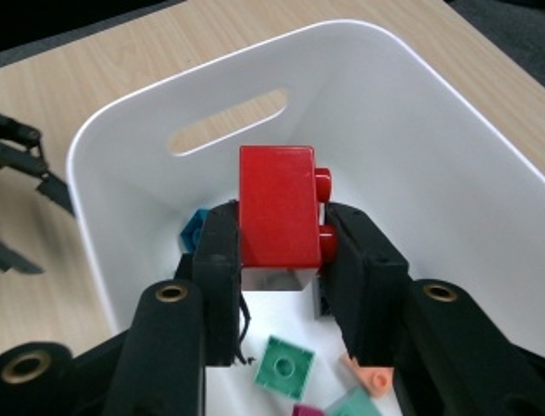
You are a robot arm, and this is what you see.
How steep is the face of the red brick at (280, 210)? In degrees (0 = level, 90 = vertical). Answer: 8 deg
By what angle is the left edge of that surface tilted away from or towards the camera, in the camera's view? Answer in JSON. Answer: {"direction": "towards", "degrees": 3}
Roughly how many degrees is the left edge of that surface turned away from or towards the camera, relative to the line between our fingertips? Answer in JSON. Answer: {"direction": "away", "degrees": 2}
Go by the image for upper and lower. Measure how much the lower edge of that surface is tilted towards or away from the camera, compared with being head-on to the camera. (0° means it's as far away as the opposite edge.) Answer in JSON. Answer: {"direction": "towards", "degrees": 17}
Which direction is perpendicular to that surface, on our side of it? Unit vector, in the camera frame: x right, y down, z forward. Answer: x=0.03, y=-0.30, z=-0.95
